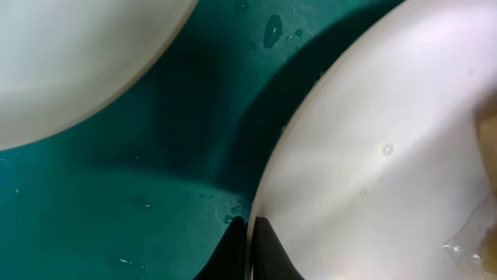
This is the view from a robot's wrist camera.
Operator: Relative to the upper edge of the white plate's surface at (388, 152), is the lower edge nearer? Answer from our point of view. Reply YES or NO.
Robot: NO
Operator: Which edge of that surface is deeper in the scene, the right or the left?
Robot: Right.
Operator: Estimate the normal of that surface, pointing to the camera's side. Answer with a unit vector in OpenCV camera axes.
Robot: (0.16, 0.30, -0.94)
